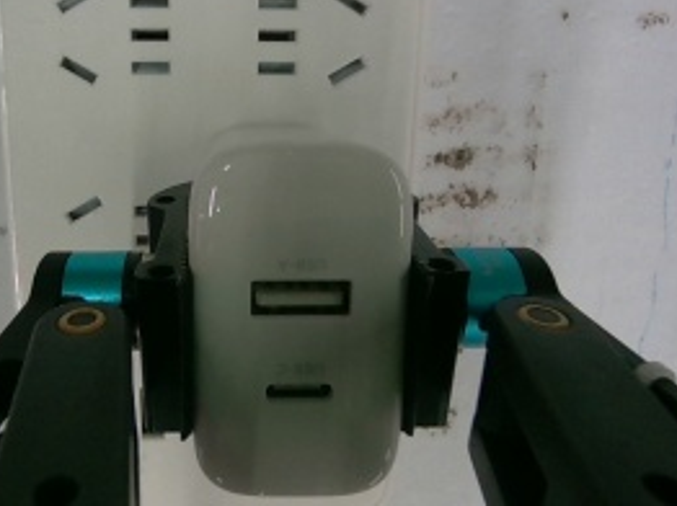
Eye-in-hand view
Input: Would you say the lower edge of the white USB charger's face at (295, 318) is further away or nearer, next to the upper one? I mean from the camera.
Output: further away
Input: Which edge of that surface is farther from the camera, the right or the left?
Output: right
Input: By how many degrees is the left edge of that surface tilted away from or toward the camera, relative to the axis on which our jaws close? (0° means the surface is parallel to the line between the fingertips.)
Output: 0°
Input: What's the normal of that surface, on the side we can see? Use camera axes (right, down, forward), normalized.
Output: (0.20, 0.24, -0.95)
